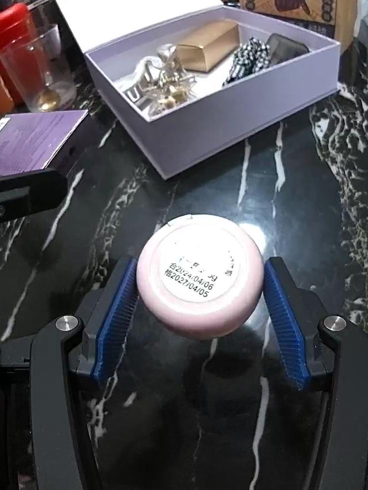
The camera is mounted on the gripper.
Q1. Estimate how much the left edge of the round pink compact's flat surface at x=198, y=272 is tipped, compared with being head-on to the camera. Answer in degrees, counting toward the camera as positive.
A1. -7

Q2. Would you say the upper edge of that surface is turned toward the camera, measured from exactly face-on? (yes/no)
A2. no

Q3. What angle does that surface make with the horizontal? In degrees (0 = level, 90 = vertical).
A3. 6°

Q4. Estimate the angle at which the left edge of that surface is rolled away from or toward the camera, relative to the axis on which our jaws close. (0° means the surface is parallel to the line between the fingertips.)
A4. away by 6°

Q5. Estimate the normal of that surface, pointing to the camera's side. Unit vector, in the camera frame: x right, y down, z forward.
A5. x=-0.15, y=-0.44, z=-0.88

